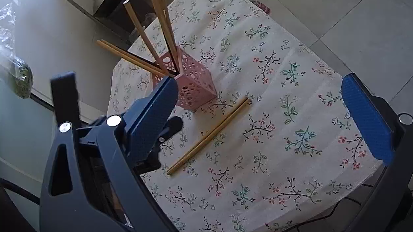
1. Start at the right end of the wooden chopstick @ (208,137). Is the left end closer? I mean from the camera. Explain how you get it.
Ends: left (167,173); right (248,98)
Axis, right to left (right, down, forward): x=-0.65, y=0.67, z=0.37
Result: No
